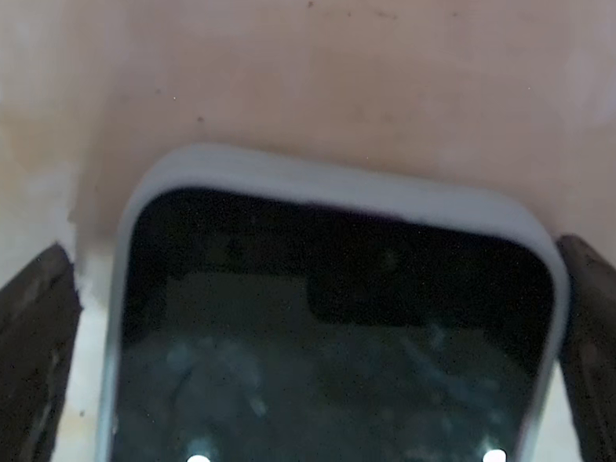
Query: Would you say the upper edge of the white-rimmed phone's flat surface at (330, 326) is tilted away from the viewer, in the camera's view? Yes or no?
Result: No
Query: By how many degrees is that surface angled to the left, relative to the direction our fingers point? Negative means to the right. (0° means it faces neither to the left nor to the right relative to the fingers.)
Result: 1
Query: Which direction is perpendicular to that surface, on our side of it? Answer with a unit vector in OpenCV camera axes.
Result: (-0.01, 0.58, -0.81)
